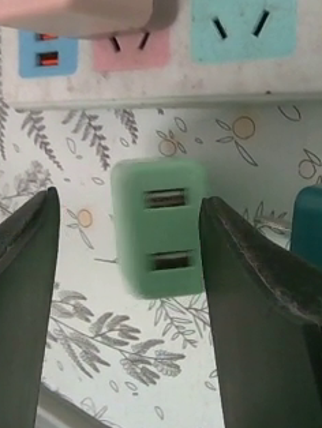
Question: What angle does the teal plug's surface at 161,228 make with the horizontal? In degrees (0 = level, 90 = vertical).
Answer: 43 degrees

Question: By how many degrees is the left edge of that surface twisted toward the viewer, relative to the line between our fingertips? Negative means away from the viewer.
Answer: 3

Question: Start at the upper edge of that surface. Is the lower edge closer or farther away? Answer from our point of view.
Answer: Farther away

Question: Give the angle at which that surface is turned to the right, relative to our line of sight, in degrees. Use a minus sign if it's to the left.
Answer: 6

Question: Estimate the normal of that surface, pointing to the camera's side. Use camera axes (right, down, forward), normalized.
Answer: (0.09, 0.12, -0.99)

